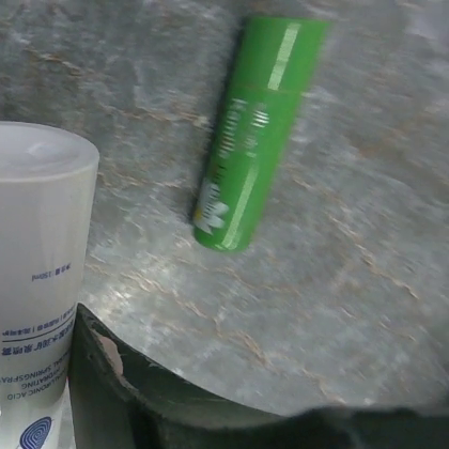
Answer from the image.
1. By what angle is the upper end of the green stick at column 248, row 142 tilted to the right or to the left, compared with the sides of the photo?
To the right by 17 degrees.
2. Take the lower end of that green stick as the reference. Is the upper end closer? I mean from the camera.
Yes.
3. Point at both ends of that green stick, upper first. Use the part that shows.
column 287, row 17 and column 214, row 249
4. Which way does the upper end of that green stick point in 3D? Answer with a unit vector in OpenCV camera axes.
[0.25, -0.90, -0.35]
